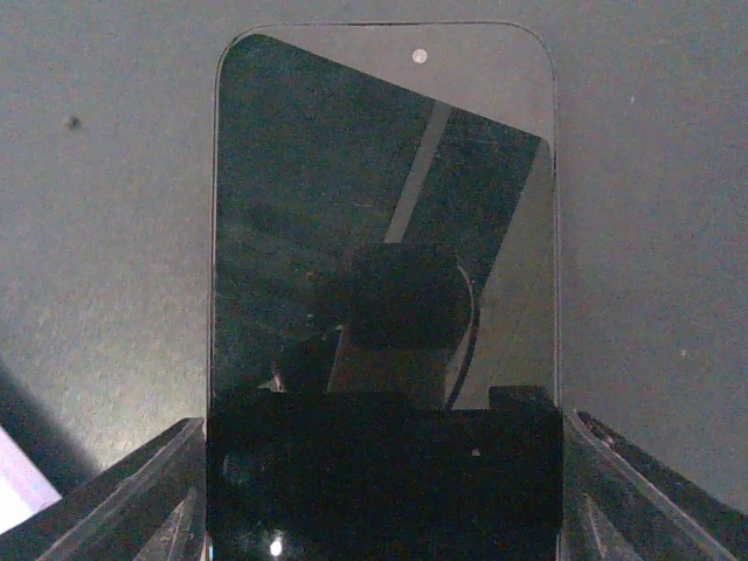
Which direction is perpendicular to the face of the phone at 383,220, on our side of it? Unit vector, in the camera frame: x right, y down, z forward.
[0.03, 0.01, -1.00]
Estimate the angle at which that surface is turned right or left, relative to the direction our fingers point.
Right by 3°.
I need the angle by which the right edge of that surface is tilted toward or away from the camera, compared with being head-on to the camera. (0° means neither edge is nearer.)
Away by 3°.
